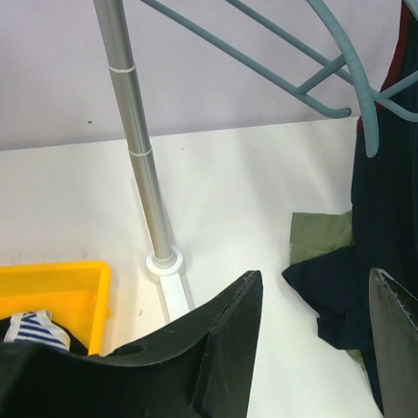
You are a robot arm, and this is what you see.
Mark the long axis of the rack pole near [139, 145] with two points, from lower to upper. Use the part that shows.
[167, 267] and [106, 0]
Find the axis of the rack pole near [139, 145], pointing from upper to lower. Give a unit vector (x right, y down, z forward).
[0.02, 0.62, 0.78]
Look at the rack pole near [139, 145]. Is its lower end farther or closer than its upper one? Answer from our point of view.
farther
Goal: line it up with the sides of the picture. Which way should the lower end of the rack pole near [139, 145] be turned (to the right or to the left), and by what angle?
turn it 13 deg to the left
